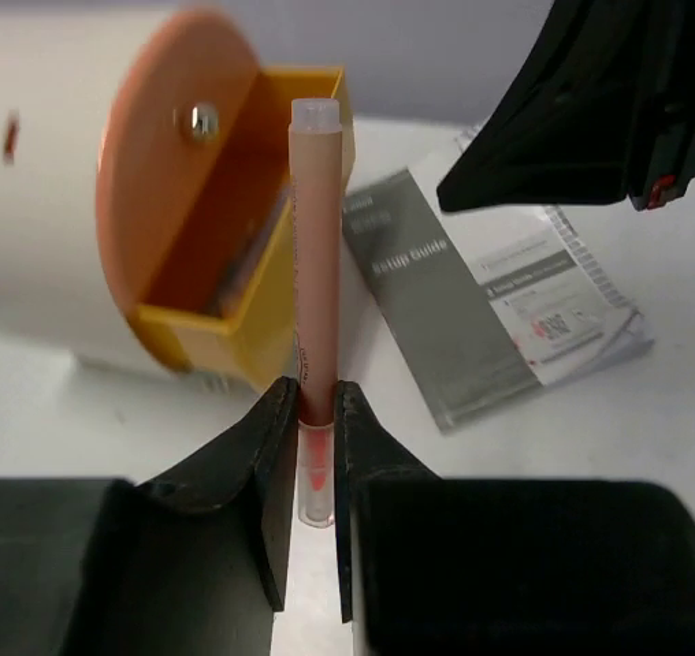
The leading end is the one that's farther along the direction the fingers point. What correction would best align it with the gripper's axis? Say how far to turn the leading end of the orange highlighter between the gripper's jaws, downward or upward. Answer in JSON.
{"turn": "down", "degrees": 68}
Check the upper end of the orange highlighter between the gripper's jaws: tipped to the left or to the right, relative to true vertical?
right
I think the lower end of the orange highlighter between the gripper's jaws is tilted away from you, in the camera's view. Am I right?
yes
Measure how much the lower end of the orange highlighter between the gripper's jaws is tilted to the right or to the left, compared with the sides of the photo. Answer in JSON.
{"direction": "none", "degrees": 0}
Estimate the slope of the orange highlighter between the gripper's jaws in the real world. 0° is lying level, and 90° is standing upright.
57 deg
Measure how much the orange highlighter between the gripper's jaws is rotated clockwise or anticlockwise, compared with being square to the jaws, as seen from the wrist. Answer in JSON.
{"direction": "clockwise", "degrees": 2}
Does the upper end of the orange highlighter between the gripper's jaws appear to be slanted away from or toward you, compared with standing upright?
away
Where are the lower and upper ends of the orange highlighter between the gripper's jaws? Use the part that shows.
<316, 526> and <319, 98>
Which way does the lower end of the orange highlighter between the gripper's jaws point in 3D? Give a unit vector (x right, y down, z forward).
[-0.03, 0.88, 0.48]
